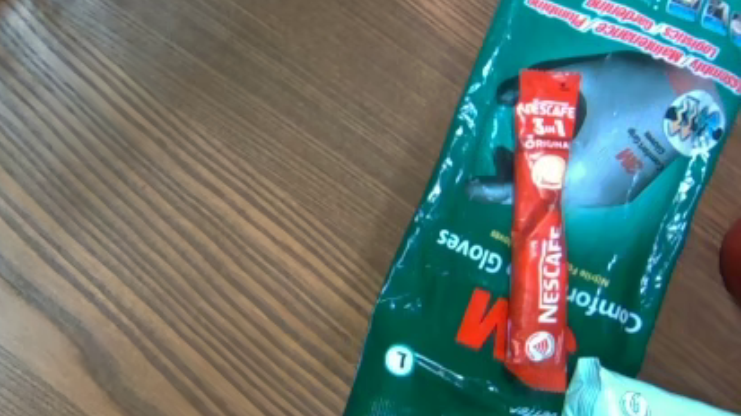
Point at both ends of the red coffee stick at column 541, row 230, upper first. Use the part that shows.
column 544, row 68 and column 536, row 388

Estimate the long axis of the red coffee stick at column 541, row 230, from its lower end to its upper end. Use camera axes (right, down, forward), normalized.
(0.03, -0.98, 0.17)

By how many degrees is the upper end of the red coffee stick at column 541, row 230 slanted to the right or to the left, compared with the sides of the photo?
1° right

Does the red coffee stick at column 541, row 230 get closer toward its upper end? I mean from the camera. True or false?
False

